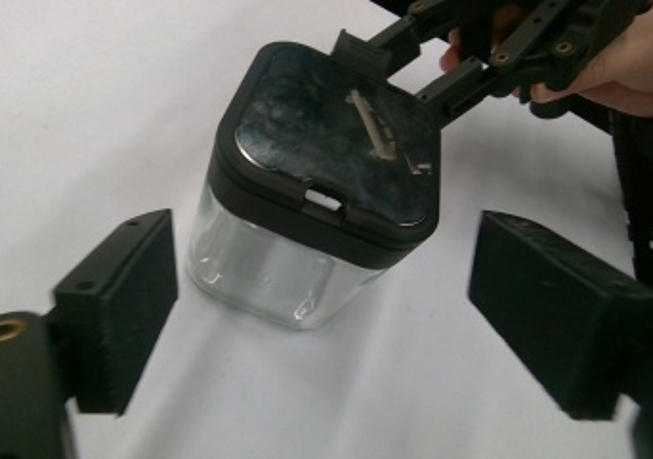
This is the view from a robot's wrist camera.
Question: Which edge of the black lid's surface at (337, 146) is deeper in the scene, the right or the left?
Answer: Right

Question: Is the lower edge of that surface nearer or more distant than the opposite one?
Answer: Nearer

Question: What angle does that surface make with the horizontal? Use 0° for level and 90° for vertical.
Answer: 2°

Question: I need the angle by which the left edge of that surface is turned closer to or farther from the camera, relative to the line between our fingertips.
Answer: Closer by 17°

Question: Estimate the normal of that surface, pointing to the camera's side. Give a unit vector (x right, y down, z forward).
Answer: x=0.37, y=-0.51, z=-0.78

